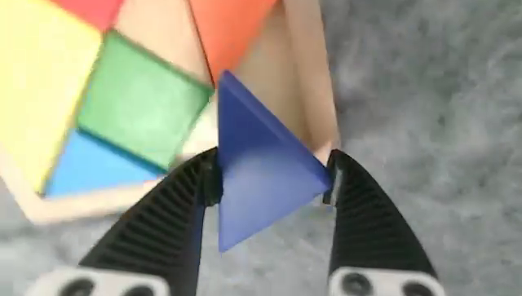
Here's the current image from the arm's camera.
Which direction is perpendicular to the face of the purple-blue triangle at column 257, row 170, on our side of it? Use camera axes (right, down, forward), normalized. (-0.20, 0.56, -0.80)
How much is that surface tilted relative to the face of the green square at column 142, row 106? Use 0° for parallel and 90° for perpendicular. 9 deg.
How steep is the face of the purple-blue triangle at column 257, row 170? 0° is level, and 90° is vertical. 9 deg.
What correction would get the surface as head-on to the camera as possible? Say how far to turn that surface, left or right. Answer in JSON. {"turn": "right", "degrees": 15}
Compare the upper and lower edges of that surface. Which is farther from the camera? Lower.
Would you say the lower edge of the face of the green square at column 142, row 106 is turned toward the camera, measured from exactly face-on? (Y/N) N
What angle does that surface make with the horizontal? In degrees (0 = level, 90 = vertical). 2 deg.
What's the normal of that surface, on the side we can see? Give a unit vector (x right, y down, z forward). (-0.05, 0.58, -0.82)
